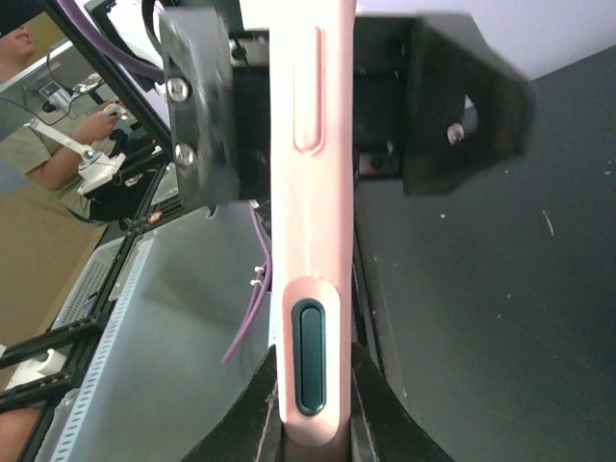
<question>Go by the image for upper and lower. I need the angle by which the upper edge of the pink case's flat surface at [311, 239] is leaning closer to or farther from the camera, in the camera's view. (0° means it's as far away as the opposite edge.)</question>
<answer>6° closer</answer>
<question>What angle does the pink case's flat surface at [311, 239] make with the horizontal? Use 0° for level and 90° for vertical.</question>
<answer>56°</answer>
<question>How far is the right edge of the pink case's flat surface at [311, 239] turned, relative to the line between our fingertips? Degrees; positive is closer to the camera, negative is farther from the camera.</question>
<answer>1</answer>
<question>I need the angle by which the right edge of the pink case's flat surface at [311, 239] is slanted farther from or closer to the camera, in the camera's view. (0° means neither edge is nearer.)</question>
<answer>2° closer</answer>
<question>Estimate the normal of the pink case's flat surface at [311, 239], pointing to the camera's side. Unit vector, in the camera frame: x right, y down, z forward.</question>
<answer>(-0.04, 0.09, -1.00)</answer>
